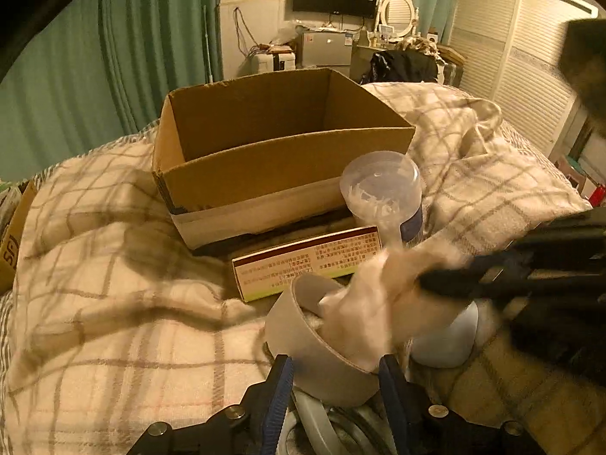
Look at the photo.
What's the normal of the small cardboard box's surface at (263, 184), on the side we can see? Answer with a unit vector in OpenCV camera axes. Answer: x=0.39, y=0.65, z=-0.65
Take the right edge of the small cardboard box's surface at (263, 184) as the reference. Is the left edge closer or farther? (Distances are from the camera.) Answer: Closer.
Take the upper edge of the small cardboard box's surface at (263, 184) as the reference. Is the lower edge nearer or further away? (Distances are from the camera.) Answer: Further away.
